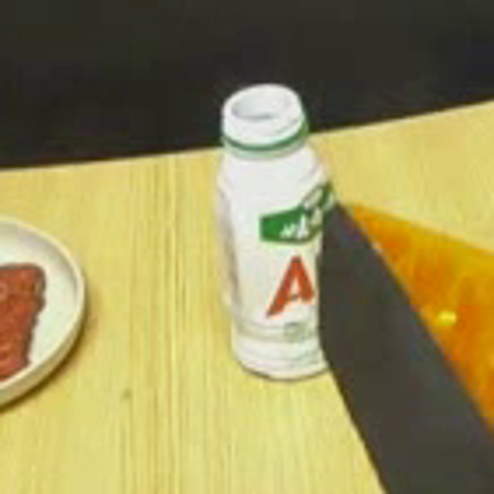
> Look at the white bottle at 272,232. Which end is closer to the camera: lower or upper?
Upper.
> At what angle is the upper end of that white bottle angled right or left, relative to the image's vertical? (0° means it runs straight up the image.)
Left by 2°.
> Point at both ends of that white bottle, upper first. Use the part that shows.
266,85 and 274,378
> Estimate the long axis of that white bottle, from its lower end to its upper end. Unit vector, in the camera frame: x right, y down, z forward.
[-0.04, -0.82, -0.56]
